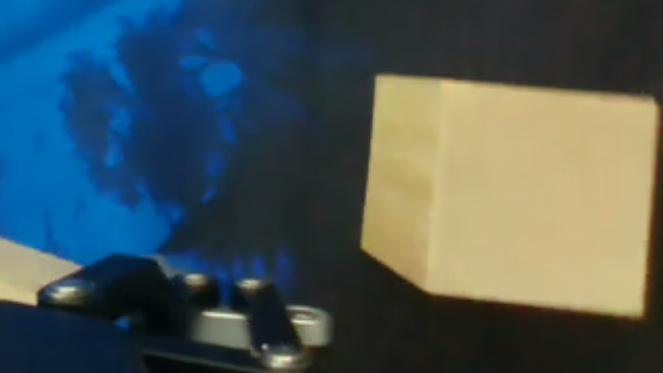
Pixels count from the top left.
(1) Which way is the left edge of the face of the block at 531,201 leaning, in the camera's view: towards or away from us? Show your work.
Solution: Normal (right, down, forward): x=0.24, y=0.12, z=-0.96
Result: towards us
